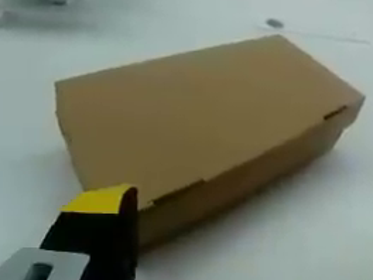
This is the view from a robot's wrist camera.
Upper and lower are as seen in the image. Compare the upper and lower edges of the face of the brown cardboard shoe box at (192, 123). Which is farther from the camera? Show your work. Normal (right, down, forward): [0.05, -0.65, -0.76]
Result: the upper edge
